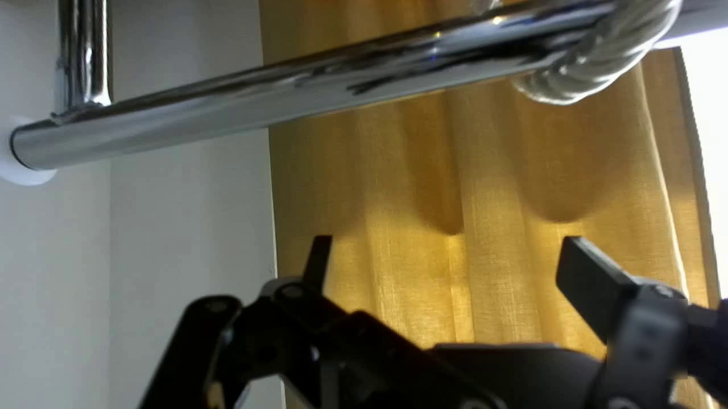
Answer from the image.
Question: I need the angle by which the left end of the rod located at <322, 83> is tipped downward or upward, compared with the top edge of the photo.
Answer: down by 13°

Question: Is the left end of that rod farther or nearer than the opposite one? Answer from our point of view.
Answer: farther

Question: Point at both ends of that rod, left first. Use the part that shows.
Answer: <15, 155> and <615, 15>

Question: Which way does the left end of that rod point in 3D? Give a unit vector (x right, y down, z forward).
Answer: (-0.95, 0.14, 0.28)

